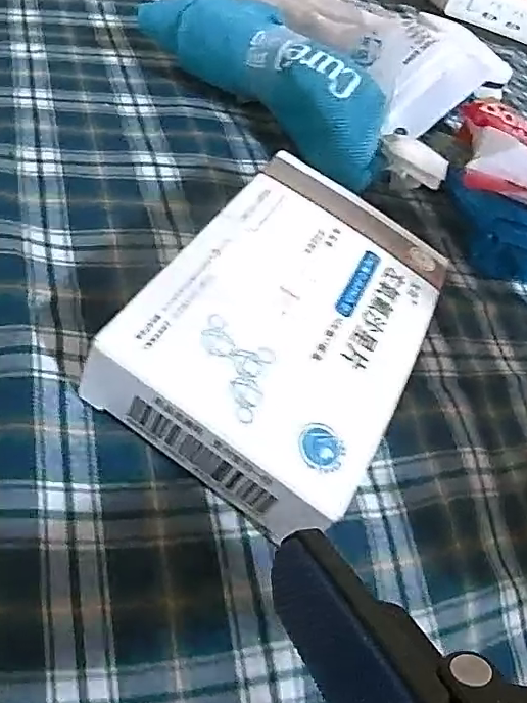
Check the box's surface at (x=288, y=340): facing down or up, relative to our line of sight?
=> Up
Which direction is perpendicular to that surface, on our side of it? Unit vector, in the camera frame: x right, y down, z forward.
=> (0.36, -0.57, -0.74)
